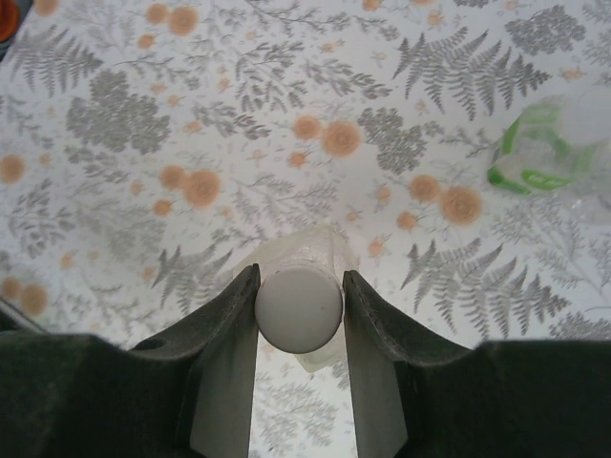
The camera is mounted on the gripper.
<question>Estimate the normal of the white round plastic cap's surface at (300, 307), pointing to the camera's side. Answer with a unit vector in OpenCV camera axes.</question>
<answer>x=0.09, y=-0.13, z=-0.99</answer>
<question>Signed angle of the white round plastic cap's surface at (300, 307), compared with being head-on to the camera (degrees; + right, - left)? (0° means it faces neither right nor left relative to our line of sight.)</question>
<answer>5</answer>
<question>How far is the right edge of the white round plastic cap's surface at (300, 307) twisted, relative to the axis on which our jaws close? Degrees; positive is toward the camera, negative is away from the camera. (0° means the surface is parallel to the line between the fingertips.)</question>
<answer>-6</answer>
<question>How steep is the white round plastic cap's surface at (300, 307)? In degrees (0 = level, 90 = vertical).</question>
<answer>17°</answer>
